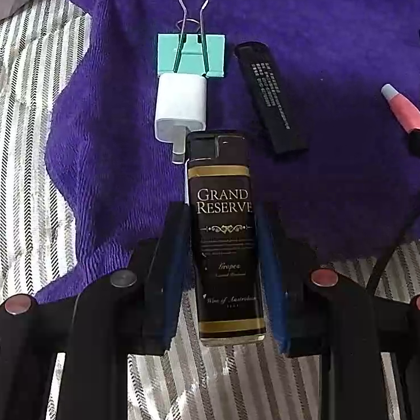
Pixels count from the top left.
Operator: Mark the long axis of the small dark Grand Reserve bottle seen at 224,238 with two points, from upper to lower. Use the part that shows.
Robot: 218,130 and 230,345
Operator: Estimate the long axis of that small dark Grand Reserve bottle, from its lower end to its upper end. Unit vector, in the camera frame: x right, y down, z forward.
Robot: x=-0.04, y=-0.97, z=0.22
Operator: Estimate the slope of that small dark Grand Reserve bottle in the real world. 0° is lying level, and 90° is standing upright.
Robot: 2 degrees
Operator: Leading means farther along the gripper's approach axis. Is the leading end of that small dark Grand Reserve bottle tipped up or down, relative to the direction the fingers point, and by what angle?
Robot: up by 48 degrees
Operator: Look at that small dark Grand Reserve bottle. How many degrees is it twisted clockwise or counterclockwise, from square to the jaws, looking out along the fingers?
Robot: counterclockwise by 4 degrees
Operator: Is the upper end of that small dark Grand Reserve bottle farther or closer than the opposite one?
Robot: farther
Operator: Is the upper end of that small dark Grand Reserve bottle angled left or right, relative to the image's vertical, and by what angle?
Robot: left by 3 degrees
